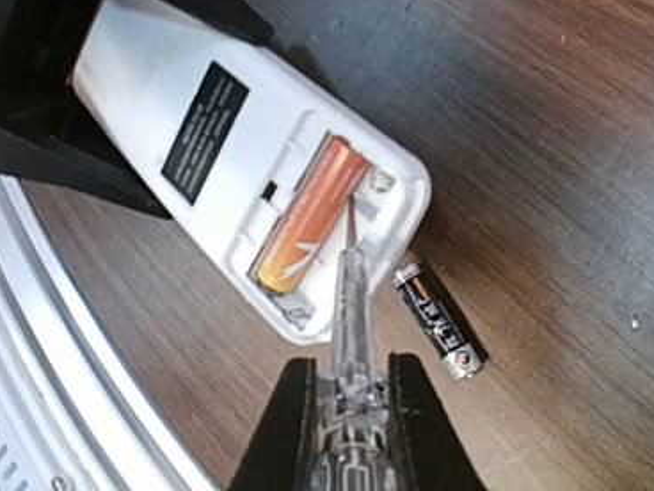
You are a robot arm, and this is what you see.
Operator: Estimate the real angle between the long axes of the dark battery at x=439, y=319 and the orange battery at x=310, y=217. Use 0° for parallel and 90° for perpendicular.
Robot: 70°
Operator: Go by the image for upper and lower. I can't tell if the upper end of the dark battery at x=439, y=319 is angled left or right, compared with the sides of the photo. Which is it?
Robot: Left
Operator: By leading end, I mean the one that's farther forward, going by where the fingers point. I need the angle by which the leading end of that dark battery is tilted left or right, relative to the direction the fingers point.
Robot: Left by 31°
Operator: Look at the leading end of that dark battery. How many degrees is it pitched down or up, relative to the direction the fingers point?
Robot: Up by 31°
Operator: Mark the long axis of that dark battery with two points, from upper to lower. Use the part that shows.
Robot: x=405, y=264 and x=473, y=374
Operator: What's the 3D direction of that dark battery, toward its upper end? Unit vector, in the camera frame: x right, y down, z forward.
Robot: x=-0.46, y=-0.84, z=0.30
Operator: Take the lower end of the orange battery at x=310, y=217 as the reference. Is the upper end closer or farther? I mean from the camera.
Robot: Closer
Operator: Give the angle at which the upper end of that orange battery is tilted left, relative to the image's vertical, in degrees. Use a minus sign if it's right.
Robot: -30
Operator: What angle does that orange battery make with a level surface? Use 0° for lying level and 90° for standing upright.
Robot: 12°
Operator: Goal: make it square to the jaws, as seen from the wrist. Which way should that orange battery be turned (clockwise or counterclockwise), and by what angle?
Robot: Turn it counterclockwise by 30°
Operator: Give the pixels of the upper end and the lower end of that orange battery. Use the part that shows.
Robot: x=351, y=143 and x=267, y=290
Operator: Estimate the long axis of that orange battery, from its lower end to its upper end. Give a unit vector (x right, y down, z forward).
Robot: x=0.46, y=-0.79, z=-0.39
